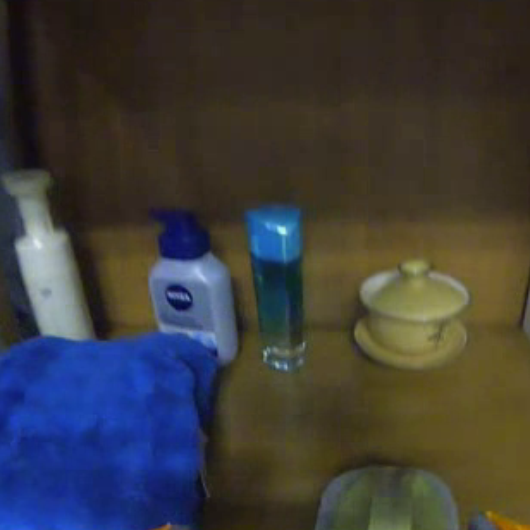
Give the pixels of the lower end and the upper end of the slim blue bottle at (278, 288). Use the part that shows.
(285, 371) and (272, 205)

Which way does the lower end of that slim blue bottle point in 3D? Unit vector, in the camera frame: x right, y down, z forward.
[0.07, 0.88, 0.47]

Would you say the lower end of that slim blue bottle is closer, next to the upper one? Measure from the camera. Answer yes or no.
No.

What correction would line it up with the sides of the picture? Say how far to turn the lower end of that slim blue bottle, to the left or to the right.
Turn it to the left by 4 degrees.

